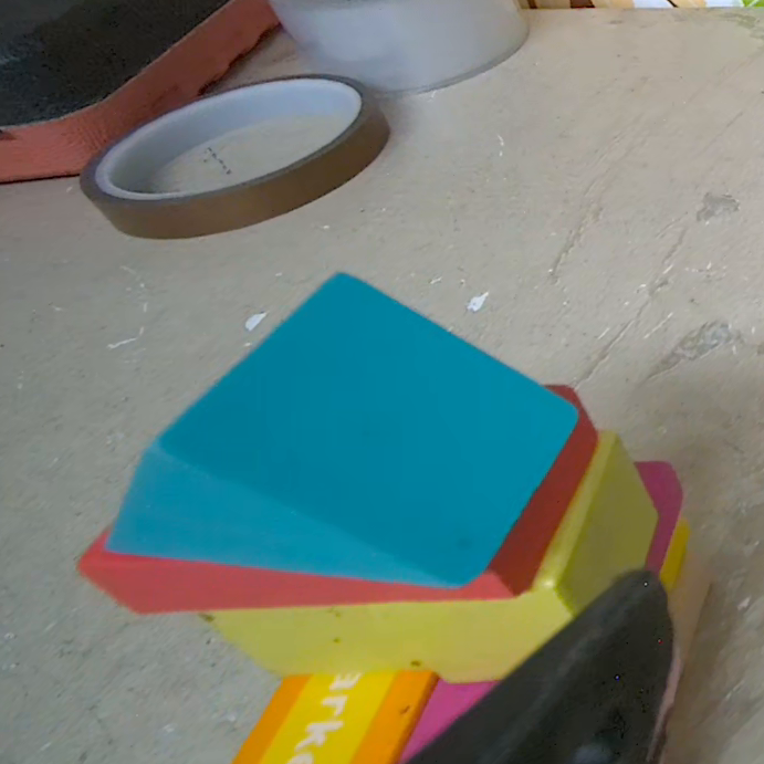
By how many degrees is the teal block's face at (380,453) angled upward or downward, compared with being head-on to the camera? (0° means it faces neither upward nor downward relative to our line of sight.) upward by 18°
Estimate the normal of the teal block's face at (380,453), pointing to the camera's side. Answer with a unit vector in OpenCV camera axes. [0.16, -0.36, -0.92]
